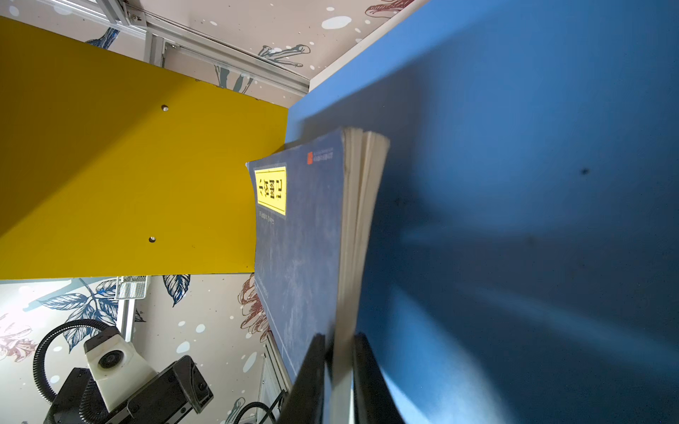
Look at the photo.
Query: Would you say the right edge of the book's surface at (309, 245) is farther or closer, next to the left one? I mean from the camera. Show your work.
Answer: Normal (right, down, forward): (-0.89, 0.01, -0.46)
Result: Closer
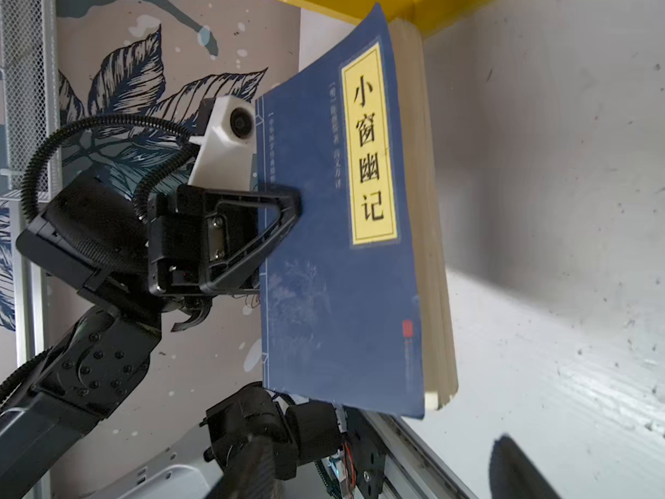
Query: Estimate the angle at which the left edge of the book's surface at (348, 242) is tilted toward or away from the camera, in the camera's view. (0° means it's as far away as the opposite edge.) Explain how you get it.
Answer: Normal (right, down, forward): (-0.72, -0.02, -0.70)
Result: Away by 43°
